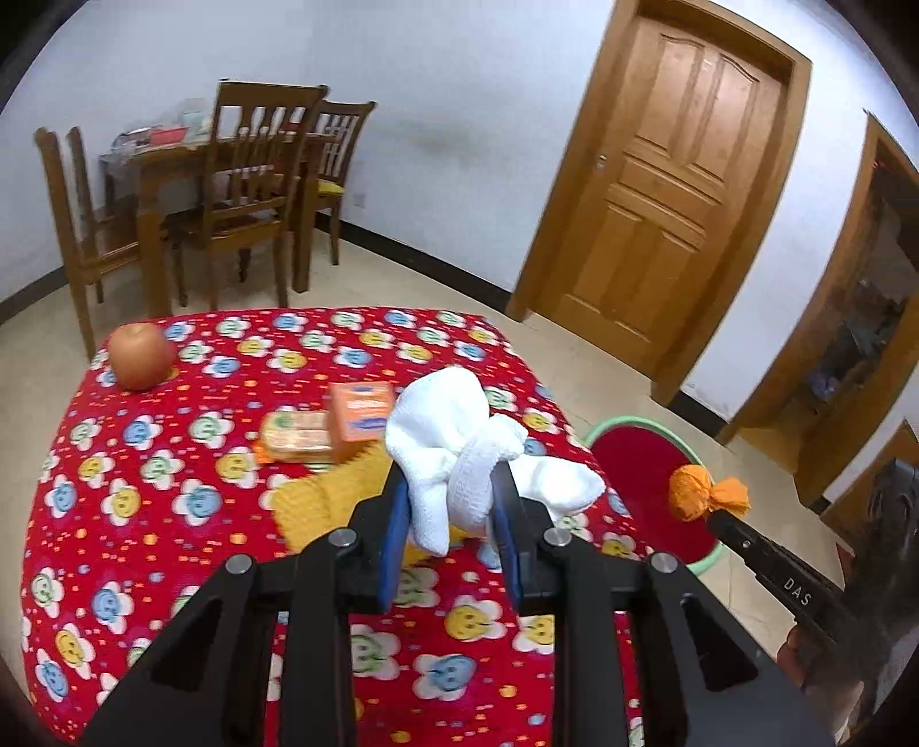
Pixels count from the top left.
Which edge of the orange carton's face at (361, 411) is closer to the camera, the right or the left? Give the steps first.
Normal (right, down, forward): (0.39, -0.63, -0.67)
Result: left
